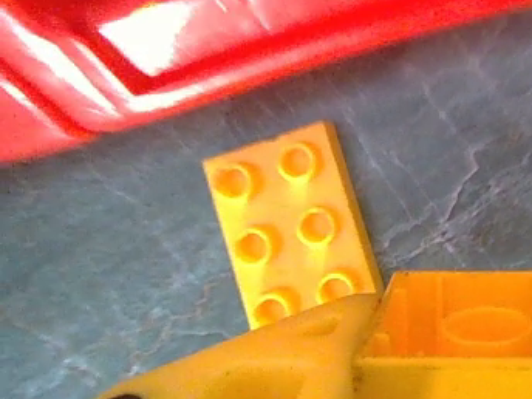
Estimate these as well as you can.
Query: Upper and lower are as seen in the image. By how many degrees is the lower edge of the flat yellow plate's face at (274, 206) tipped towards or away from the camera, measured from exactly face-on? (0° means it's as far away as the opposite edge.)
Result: 5 degrees away.
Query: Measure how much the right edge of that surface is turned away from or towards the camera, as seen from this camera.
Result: 19 degrees towards.
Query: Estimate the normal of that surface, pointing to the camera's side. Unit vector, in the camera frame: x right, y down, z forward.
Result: x=-0.33, y=0.07, z=-0.94
